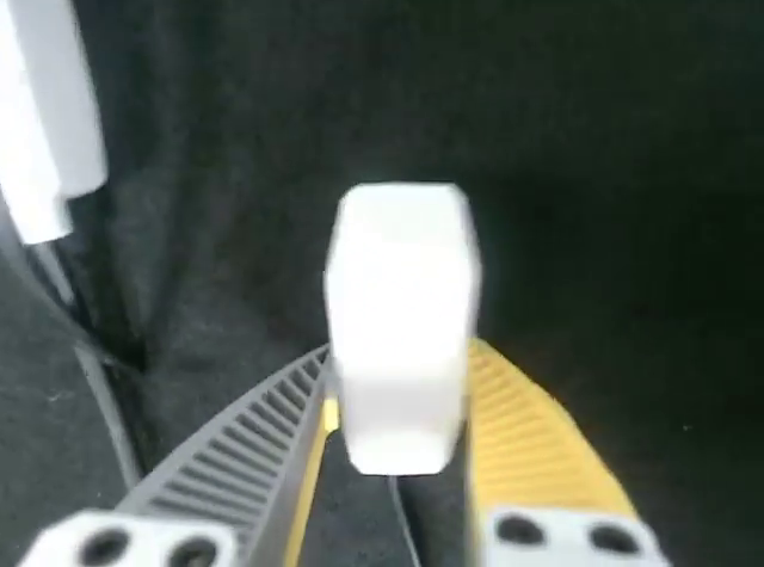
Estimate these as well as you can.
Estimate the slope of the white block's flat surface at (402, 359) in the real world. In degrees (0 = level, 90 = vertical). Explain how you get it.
Normal (right, down, forward): (-0.06, 0.52, -0.85)
Up: (-0.05, 0.35, -0.94)
Result: 11°
